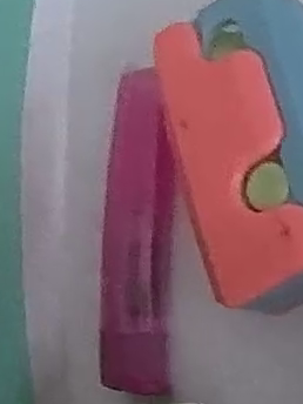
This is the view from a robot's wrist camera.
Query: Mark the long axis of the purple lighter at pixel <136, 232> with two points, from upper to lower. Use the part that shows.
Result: <151, 69> and <136, 396>
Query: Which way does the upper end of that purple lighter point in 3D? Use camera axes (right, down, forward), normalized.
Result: x=0.07, y=-0.98, z=0.18
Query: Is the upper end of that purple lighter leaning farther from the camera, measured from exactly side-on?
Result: Yep
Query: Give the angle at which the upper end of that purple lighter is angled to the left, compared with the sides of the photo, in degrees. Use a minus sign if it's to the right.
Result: -3
